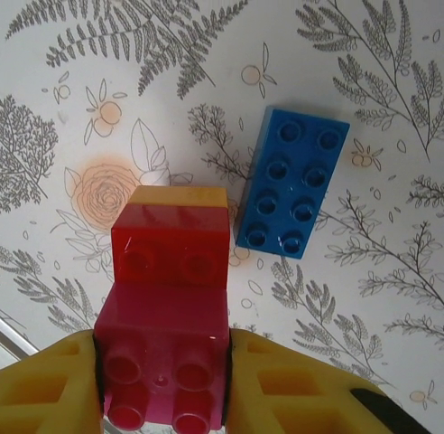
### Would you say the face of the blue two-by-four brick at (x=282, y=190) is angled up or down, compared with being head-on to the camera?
down

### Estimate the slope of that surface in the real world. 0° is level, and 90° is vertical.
3 degrees

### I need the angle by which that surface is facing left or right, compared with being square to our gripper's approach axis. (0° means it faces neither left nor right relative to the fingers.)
left by 11 degrees

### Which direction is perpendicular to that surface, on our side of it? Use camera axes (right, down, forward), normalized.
(-0.02, 0.36, -0.93)

